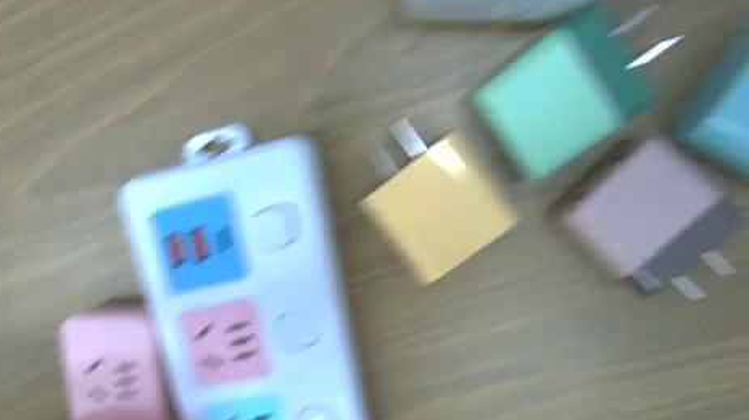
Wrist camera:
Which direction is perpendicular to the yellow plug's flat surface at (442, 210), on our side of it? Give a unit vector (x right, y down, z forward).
x=0.00, y=0.08, z=-1.00
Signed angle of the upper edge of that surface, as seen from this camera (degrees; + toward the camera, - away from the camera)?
5
